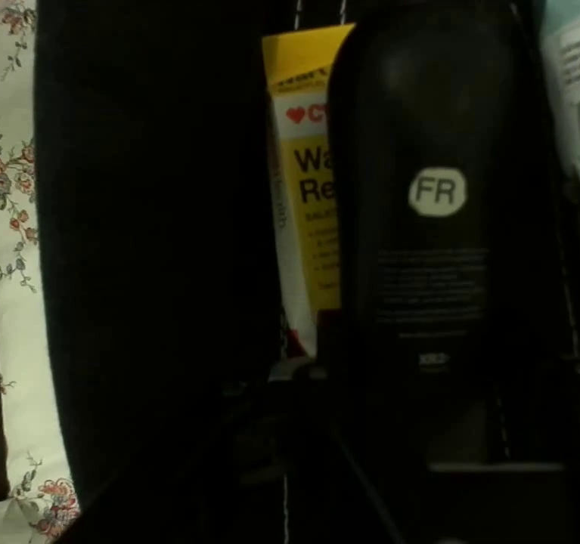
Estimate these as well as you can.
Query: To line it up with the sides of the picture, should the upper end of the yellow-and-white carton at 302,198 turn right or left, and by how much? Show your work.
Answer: Ends: upper 288,26; lower 314,356
Result: turn it 4 deg right
